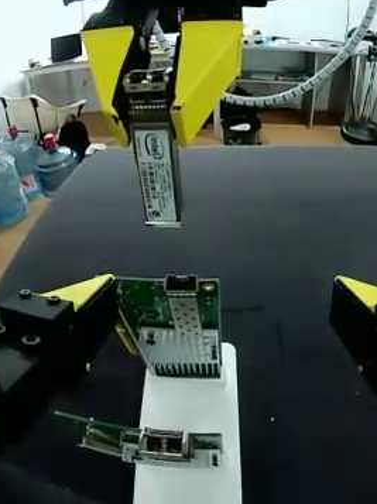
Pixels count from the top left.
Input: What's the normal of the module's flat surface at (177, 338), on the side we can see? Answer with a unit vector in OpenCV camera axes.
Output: x=-0.06, y=0.69, z=-0.72
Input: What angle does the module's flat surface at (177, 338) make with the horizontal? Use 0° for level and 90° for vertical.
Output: 87 degrees.
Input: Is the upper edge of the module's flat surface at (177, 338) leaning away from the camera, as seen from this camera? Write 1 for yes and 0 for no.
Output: 0
